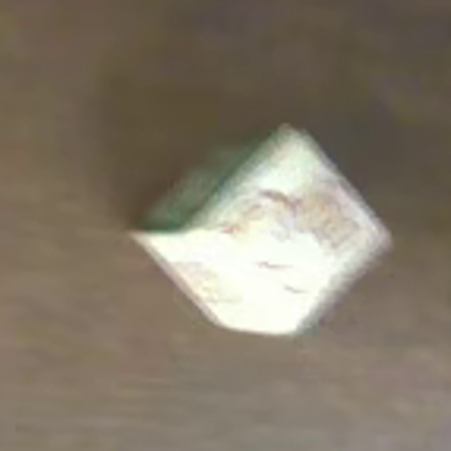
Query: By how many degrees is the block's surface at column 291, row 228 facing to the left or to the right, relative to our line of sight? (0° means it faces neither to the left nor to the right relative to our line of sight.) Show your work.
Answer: Normal (right, down, forward): (0.45, -0.02, -0.89)
Result: 30 degrees right
